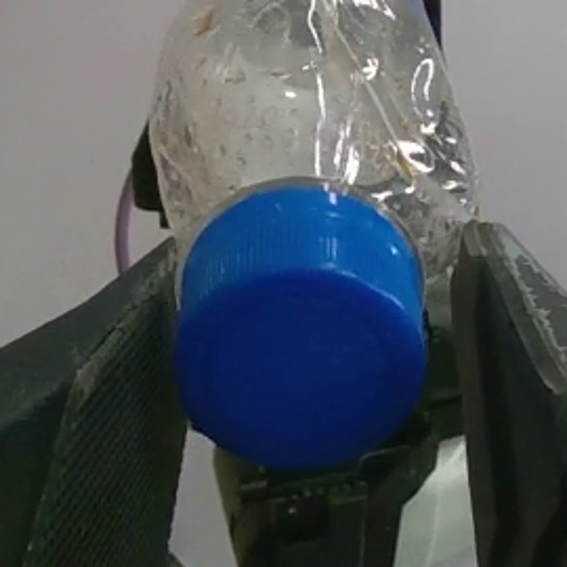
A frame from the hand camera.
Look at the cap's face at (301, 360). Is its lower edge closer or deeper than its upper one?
Deeper
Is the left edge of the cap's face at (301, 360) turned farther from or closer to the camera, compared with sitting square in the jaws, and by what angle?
Closer to the camera by 3 degrees
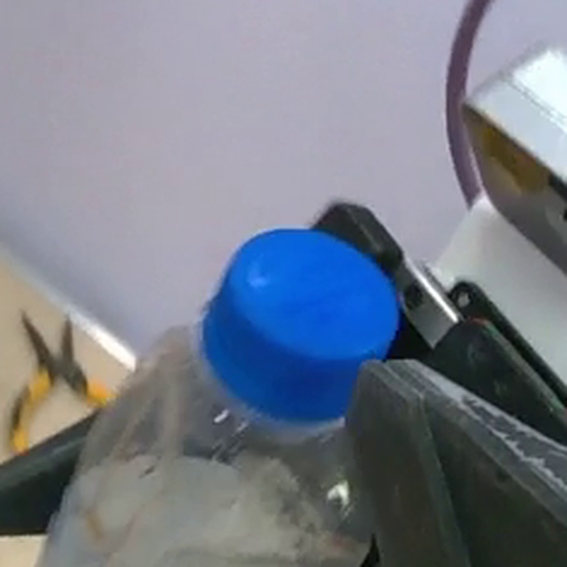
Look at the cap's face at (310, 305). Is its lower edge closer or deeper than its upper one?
Closer
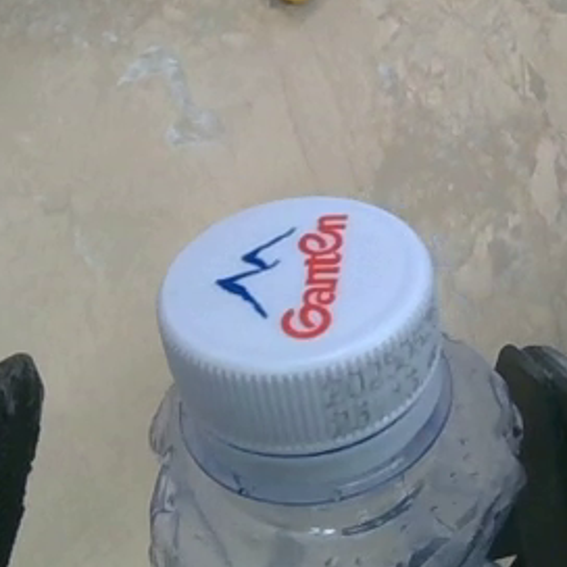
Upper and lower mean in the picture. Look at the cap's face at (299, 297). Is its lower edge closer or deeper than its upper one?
Closer
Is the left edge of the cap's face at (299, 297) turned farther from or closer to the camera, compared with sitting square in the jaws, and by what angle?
Farther from the camera by 8 degrees
